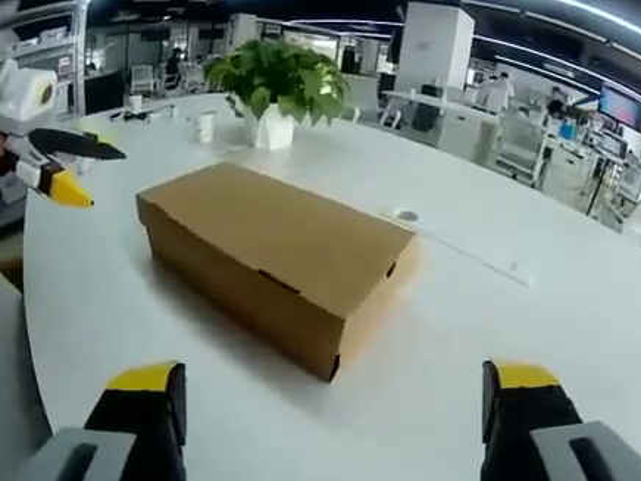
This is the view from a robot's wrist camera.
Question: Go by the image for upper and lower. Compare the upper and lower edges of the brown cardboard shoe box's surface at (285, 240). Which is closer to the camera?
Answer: Lower.

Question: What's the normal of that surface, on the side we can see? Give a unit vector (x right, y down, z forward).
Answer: (0.10, -0.83, -0.55)

